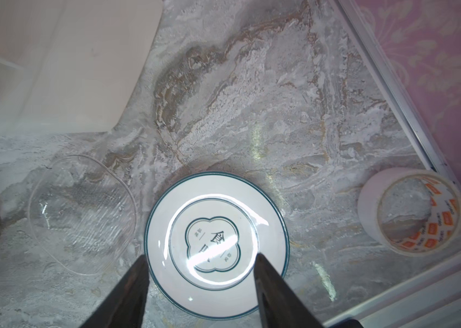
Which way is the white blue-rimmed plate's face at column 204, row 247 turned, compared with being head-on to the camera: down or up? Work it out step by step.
Normal (right, down, forward): [0.06, 0.12, -0.99]
Result: Down.

